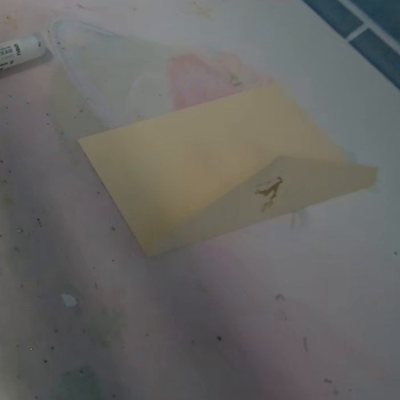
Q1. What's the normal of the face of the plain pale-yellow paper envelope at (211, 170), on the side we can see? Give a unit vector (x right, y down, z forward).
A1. (0.55, -0.42, -0.73)

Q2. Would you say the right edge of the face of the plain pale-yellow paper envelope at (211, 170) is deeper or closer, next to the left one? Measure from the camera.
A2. Deeper.

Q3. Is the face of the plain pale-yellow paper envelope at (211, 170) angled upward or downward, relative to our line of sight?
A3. Upward.

